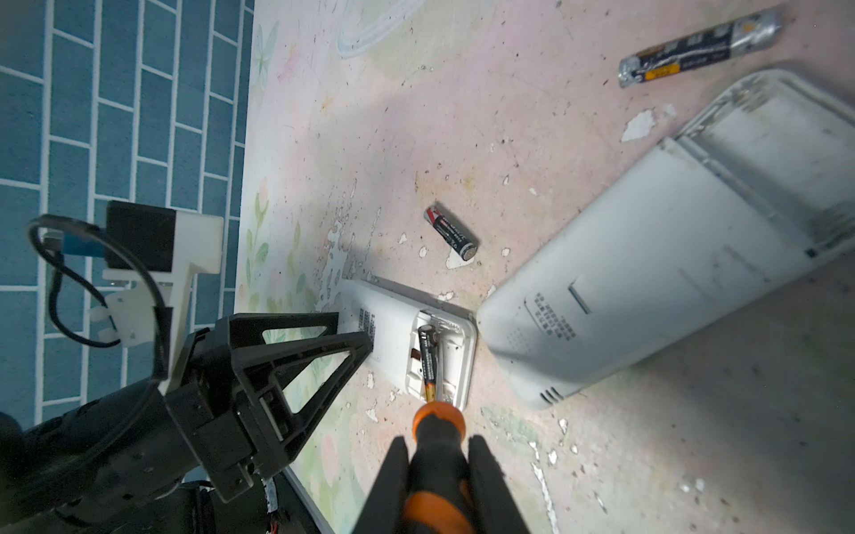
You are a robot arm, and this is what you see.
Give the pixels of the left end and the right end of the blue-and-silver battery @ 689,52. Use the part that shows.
618,73 and 782,24
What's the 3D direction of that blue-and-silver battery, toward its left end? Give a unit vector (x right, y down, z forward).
x=-0.75, y=-0.05, z=0.66
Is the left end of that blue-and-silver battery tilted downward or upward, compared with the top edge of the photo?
downward
